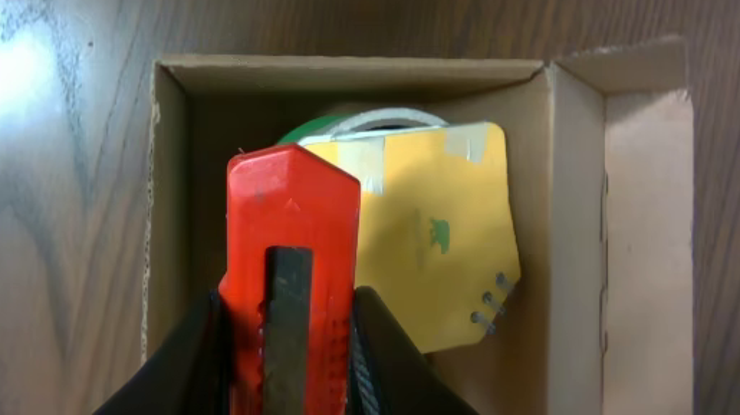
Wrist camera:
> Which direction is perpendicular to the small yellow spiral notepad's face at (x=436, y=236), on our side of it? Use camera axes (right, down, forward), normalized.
[0.40, 0.10, -0.91]
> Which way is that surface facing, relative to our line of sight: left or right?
right
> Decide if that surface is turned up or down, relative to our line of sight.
down
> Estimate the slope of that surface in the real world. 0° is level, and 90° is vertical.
7°
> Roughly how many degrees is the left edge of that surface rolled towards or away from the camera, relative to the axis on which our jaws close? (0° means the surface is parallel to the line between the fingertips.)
15° towards
